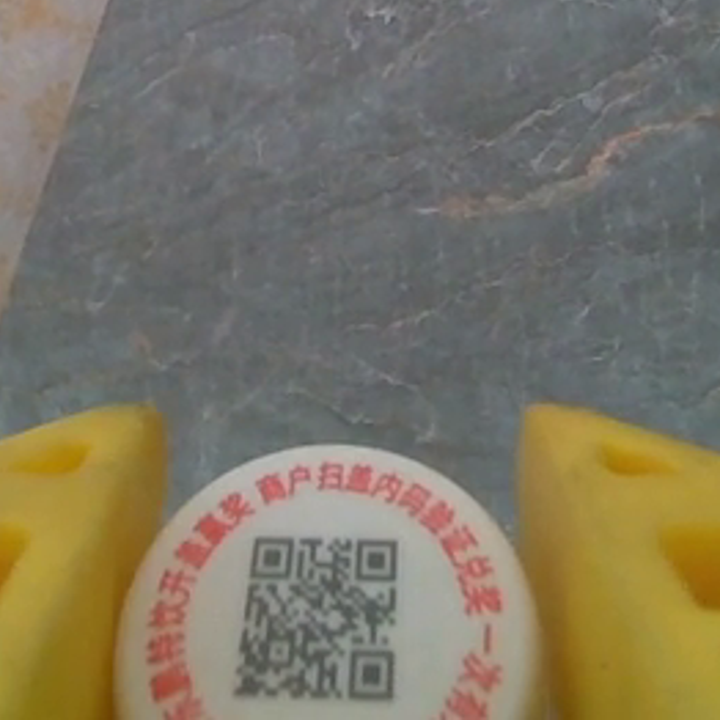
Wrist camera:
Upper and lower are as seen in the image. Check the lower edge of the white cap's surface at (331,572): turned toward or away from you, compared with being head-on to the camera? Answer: toward me
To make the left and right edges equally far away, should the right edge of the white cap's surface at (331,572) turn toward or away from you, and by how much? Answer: turn it away from me by 2°
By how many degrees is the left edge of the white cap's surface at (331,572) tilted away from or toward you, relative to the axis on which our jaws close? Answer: away from me by 1°
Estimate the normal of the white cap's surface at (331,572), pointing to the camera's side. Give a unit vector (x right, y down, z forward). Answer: [-0.01, -0.59, -0.81]
